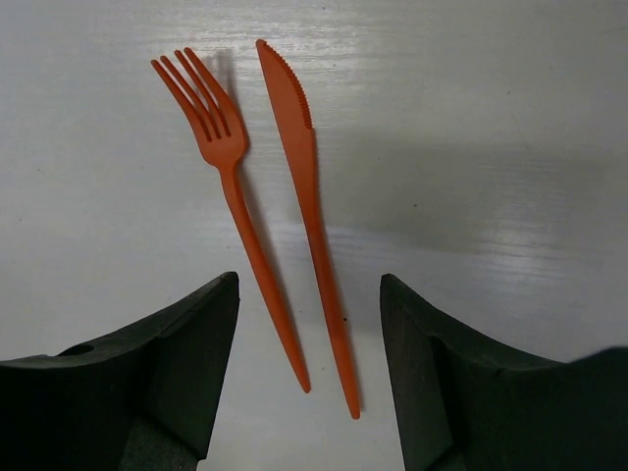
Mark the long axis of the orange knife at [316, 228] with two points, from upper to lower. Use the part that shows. [275, 36] and [356, 418]
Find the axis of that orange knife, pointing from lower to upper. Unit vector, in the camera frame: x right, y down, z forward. [-0.20, -0.91, -0.36]
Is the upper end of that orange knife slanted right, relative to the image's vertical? no
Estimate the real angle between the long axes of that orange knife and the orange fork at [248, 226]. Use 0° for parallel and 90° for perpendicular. 4 degrees
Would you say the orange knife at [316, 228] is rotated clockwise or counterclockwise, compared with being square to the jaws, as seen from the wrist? counterclockwise
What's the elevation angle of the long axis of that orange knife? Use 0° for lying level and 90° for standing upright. 0 degrees
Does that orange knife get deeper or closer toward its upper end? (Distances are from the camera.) closer
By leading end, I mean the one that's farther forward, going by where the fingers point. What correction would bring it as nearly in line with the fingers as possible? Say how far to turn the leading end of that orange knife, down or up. turn it down by 61 degrees
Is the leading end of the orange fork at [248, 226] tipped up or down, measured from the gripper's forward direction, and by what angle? up by 61 degrees
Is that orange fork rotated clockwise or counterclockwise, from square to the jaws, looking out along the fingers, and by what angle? counterclockwise by 17 degrees
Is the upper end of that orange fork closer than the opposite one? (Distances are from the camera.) yes
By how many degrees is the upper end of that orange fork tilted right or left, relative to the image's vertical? left by 19 degrees
